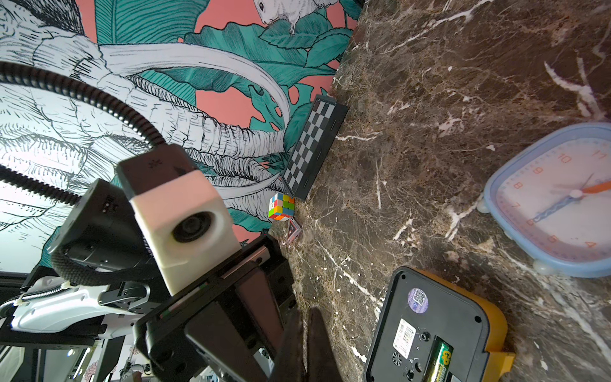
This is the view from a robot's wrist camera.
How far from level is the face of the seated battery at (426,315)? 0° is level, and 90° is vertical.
0 deg

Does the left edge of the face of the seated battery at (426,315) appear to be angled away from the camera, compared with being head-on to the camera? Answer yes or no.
yes

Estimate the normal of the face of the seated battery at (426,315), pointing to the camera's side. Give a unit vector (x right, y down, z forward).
[-0.84, -0.26, -0.48]

